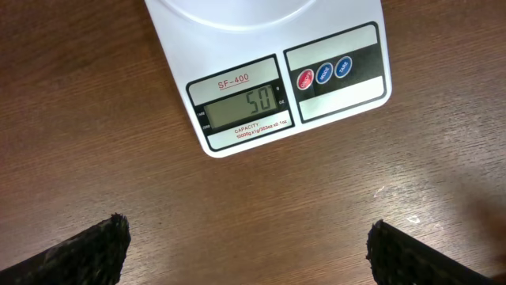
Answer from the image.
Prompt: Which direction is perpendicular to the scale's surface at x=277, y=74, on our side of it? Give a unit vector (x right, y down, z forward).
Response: [0.06, 0.31, -0.95]

